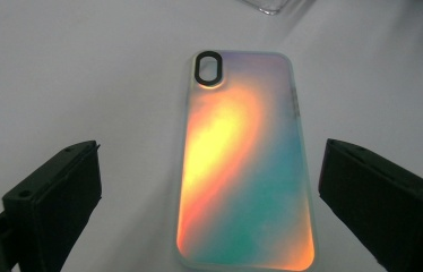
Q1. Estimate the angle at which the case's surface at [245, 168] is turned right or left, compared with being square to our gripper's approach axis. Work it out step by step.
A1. Normal (right, down, forward): [0.08, -0.45, -0.89]
Fingers: [-0.11, -0.30, 0.95]
Result: 1 deg left

